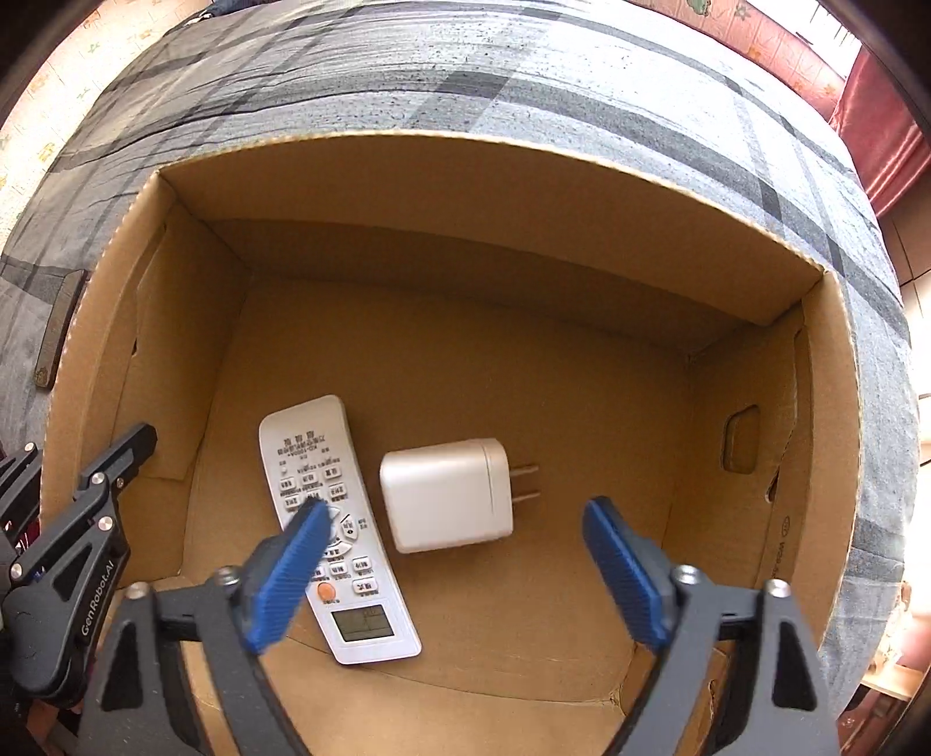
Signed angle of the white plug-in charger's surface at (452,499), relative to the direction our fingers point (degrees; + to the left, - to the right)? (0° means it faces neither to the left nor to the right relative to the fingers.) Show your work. Normal (right, down, forward): [0.01, -0.20, -0.98]
Fingers: [-0.02, -0.19, 0.98]
Result: 1
